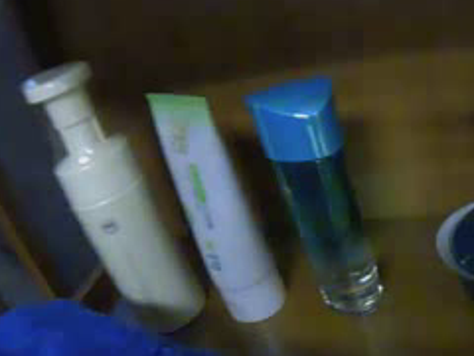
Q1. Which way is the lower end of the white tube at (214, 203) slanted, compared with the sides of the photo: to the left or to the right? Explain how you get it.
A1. Ends: lower (263, 319); upper (173, 86)
Result: right

